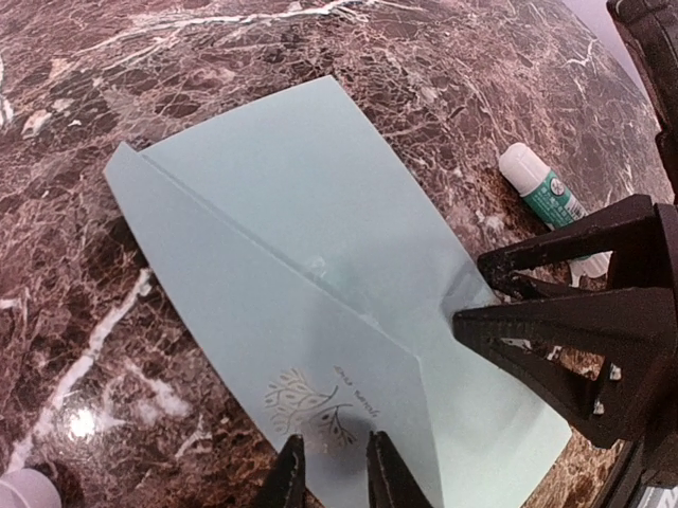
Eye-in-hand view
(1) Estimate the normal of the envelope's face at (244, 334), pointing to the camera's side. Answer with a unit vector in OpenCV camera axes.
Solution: x=0.30, y=-0.32, z=-0.90
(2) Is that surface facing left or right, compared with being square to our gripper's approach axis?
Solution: Right.
